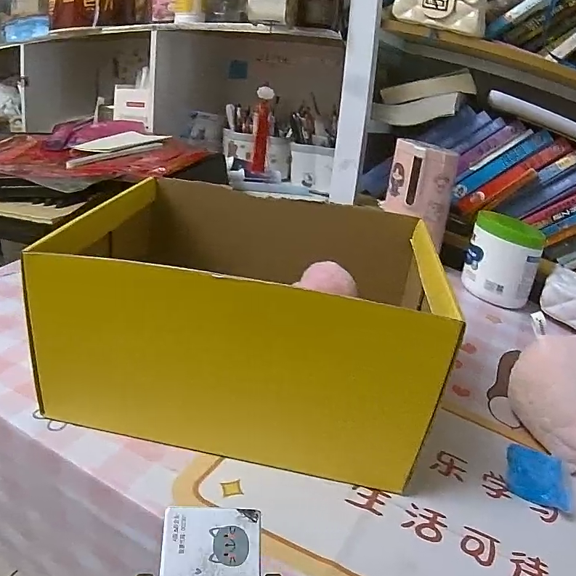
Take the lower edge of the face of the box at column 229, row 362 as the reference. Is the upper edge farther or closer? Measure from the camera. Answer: Closer.
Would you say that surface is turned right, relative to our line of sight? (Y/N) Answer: N
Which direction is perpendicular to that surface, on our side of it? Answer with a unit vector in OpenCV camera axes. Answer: [-0.13, 0.37, -0.92]
